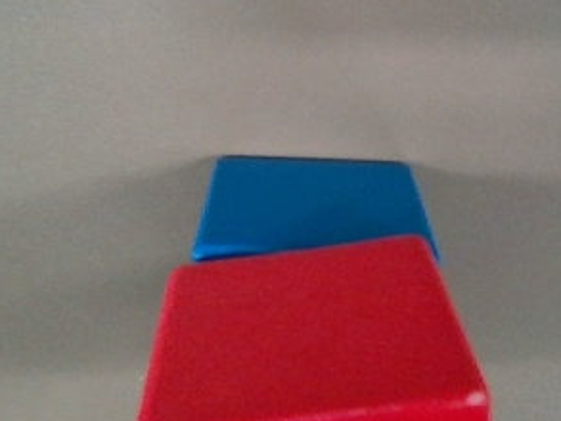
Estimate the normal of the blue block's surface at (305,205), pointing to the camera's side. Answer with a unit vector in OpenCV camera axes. x=0.03, y=-0.83, z=-0.56
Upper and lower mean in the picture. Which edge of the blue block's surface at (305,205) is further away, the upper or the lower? the upper edge
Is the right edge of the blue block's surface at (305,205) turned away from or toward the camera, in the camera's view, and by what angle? away from the camera by 5°
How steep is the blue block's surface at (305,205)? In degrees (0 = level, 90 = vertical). 83°
